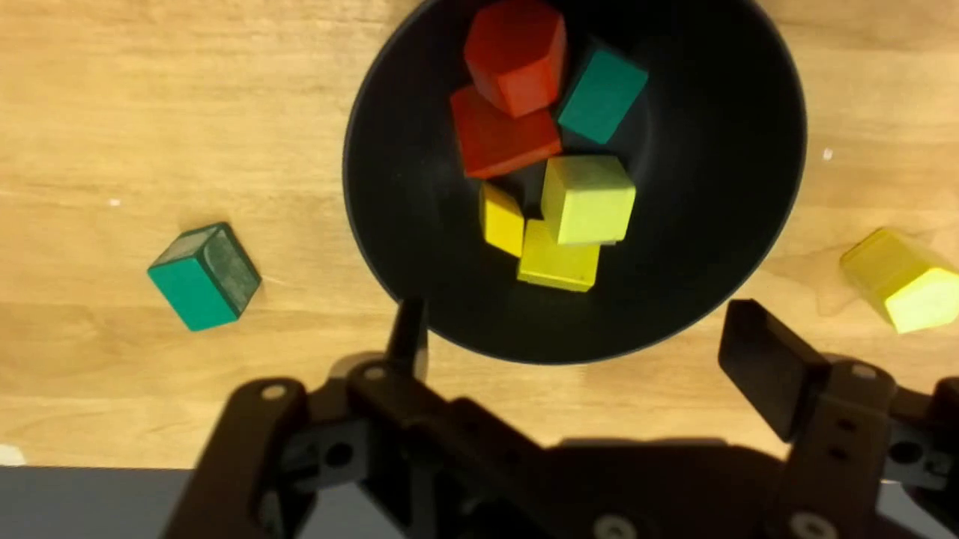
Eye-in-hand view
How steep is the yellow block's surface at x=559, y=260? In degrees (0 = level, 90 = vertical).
55°
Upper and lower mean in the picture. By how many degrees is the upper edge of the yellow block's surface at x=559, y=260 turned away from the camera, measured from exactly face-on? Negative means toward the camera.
23
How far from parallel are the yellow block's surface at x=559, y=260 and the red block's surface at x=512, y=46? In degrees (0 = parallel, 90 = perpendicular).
14°
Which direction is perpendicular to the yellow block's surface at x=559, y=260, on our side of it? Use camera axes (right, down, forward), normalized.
(0.02, -0.38, -0.93)
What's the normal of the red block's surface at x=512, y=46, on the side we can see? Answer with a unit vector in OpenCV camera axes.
(-0.23, -0.37, -0.90)
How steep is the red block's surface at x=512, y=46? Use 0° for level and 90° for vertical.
57°
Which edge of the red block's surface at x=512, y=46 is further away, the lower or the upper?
upper
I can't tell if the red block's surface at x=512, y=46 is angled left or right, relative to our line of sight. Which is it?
left
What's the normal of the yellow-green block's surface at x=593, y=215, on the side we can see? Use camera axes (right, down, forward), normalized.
(0.05, 0.63, -0.77)
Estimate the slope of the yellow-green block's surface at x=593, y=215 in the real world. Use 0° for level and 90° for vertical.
7°
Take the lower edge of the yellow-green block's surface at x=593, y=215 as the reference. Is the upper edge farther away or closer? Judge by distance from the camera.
closer
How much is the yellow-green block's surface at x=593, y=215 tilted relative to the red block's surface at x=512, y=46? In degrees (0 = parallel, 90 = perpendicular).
64°
